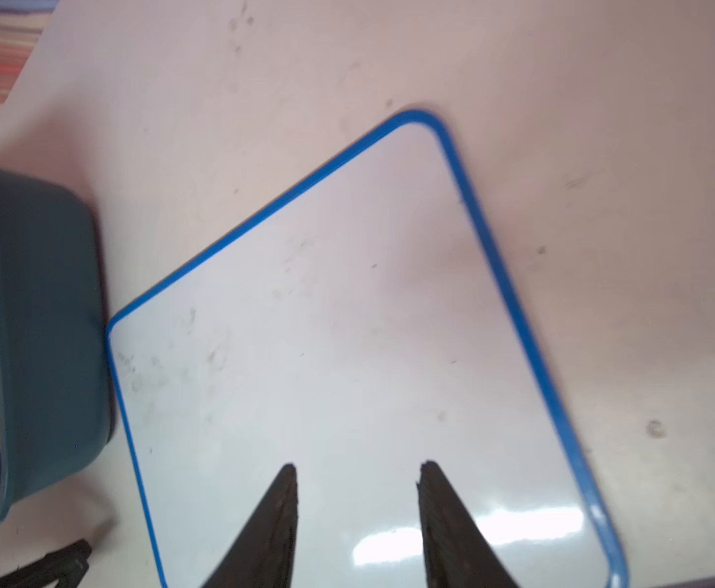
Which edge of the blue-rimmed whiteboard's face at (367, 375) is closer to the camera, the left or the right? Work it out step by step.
Normal (right, down, forward): (-0.44, 0.02, -0.90)
Result: Right.

